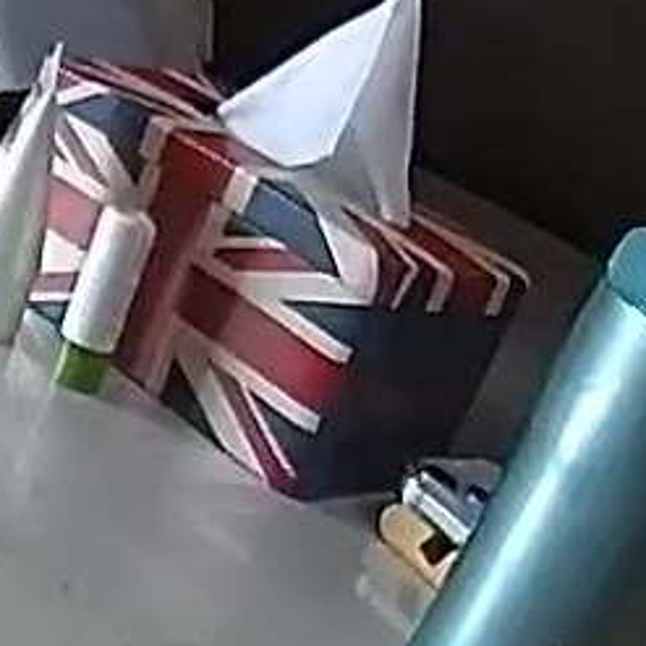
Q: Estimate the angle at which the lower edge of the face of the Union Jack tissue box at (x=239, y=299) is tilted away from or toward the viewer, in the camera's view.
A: 2° away
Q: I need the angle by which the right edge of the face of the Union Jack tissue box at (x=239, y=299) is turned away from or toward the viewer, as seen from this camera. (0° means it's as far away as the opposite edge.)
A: 35° toward
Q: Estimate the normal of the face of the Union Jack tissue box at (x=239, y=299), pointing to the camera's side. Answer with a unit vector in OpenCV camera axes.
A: x=-0.53, y=0.03, z=-0.85
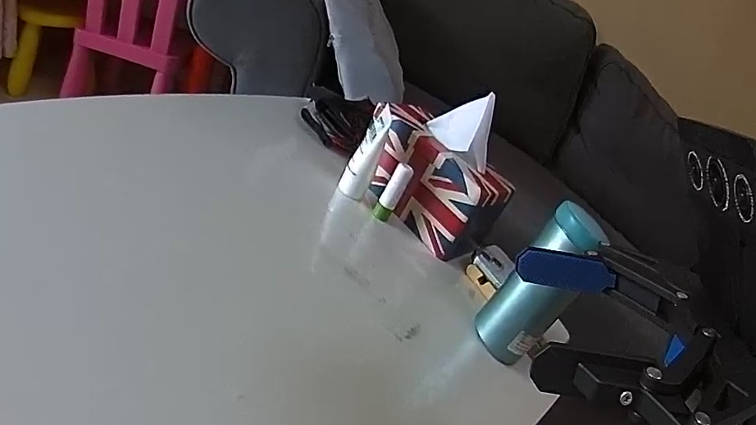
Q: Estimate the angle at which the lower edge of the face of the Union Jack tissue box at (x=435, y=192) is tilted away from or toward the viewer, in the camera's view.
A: 6° away
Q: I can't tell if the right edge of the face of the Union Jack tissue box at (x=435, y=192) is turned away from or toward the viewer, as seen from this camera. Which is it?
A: toward
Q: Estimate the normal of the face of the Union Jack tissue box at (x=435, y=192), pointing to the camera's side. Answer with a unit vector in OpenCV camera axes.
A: x=-0.56, y=0.13, z=-0.82
